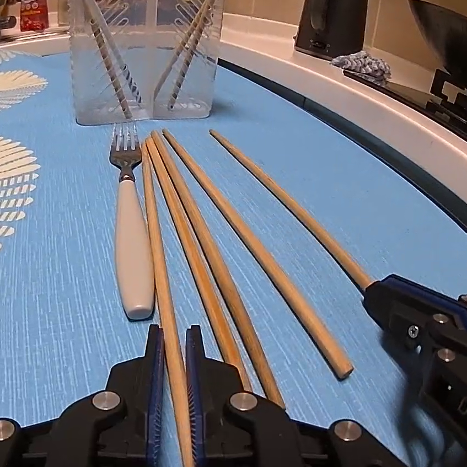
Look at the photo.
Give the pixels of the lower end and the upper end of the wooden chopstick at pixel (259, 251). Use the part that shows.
(347, 376) and (163, 131)
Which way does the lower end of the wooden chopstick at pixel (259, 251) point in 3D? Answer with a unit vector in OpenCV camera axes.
x=0.44, y=0.60, z=-0.67
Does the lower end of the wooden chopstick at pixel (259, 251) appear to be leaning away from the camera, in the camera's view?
No.
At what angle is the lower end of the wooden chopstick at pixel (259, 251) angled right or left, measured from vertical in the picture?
37° right.
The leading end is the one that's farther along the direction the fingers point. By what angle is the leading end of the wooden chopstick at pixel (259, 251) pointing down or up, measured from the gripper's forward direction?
26° up.
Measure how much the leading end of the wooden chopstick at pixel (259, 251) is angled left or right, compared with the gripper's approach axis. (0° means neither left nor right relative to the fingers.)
20° left.
